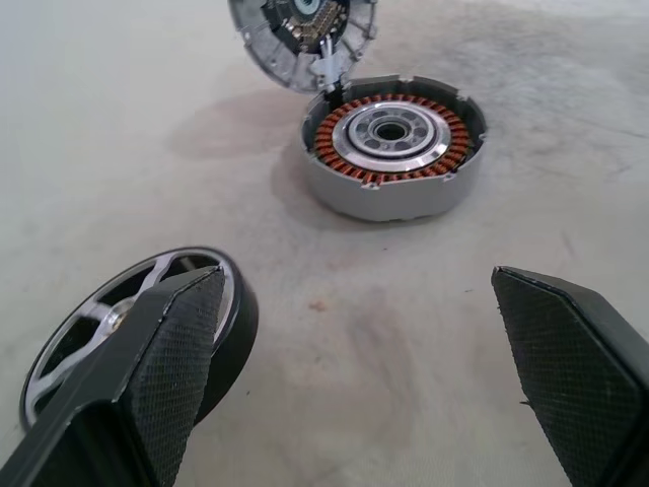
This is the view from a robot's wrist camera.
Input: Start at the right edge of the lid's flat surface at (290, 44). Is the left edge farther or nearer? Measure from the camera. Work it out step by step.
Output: Normal (right, down, forward): x=0.58, y=0.26, z=-0.77
Result: nearer
